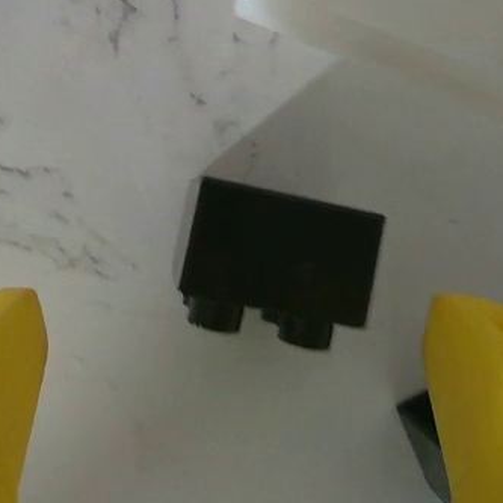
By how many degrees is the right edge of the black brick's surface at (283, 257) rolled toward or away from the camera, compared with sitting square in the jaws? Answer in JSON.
{"direction": "away", "degrees": 3}

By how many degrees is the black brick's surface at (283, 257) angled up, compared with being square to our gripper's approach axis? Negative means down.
29

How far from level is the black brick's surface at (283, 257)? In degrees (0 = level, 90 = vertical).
8°

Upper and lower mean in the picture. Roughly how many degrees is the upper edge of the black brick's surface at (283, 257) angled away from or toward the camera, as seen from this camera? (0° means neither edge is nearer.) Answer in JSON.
{"direction": "toward", "degrees": 12}

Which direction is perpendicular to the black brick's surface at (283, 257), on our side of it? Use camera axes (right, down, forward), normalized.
(0.07, 0.20, -0.98)

